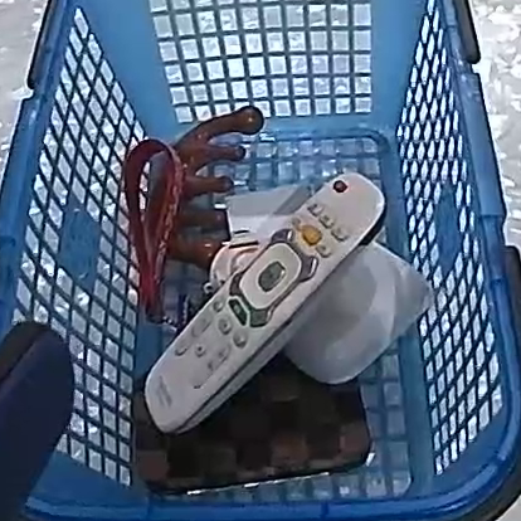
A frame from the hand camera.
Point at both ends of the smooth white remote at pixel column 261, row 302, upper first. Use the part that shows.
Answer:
column 372, row 182 and column 150, row 420
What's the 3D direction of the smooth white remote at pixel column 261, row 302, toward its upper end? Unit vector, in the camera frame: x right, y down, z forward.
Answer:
[0.68, -0.73, -0.08]
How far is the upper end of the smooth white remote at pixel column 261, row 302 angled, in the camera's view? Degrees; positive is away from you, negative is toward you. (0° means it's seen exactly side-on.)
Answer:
-7
